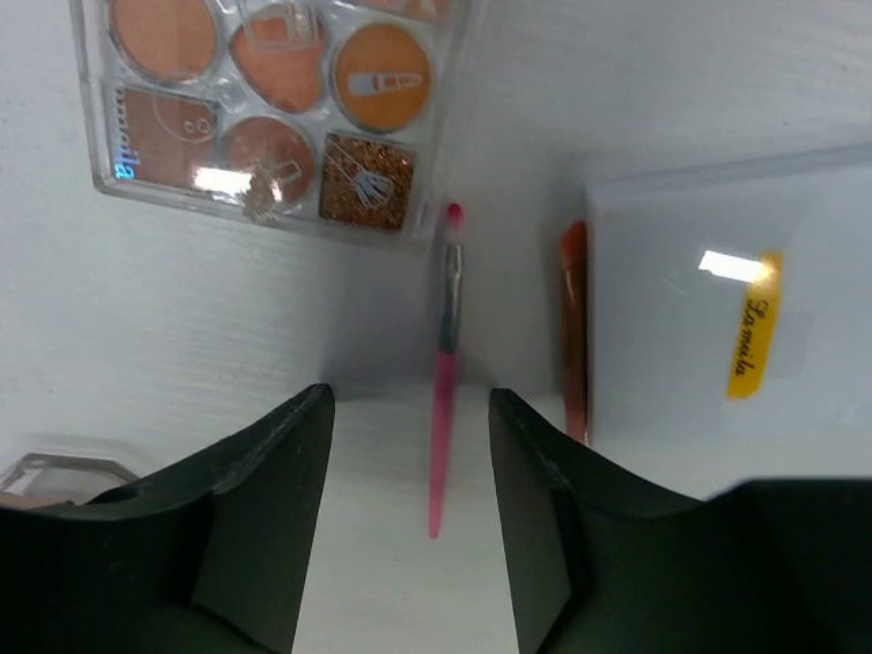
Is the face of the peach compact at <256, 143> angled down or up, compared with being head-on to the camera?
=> Down.
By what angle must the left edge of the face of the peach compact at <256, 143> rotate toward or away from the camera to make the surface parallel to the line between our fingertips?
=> 0 degrees.
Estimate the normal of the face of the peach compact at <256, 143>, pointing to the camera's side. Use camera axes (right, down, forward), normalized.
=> [0.00, 0.58, -0.82]
